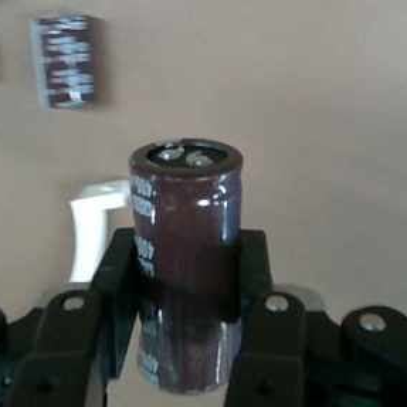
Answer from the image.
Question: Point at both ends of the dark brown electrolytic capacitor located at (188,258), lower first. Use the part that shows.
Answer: (193,394) and (184,138)

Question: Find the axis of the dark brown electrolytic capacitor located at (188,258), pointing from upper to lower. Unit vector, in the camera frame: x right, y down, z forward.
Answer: x=0.03, y=0.93, z=0.37

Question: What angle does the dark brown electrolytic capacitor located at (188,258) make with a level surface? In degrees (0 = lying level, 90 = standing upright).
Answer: 1°.

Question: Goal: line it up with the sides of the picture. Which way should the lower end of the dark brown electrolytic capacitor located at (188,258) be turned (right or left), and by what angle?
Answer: Turn it left by 2°.

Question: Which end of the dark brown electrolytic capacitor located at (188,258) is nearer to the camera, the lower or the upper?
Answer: Upper.

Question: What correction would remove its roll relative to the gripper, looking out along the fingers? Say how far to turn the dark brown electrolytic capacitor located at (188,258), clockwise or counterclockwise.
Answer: 0°.

